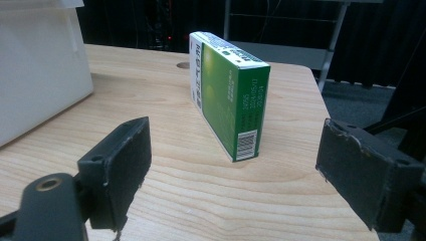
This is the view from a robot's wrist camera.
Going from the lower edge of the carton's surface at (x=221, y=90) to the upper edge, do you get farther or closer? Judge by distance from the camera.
closer

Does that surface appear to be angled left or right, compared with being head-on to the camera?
left

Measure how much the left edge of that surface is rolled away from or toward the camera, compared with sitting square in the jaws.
away by 69°

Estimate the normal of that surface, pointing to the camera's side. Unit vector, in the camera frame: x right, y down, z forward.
(-0.93, 0.17, -0.31)

